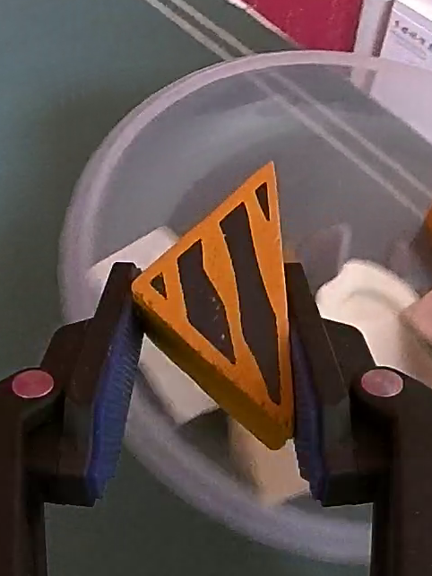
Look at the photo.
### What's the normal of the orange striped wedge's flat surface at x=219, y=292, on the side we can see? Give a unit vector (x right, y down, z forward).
[0.06, -0.39, -0.92]

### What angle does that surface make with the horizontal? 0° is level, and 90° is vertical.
8 deg.

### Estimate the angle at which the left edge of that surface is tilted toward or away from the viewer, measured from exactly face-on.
4 deg toward the viewer.

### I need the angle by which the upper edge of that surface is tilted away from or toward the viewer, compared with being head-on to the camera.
22 deg away from the viewer.

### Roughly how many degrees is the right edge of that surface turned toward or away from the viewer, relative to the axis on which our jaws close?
2 deg away from the viewer.

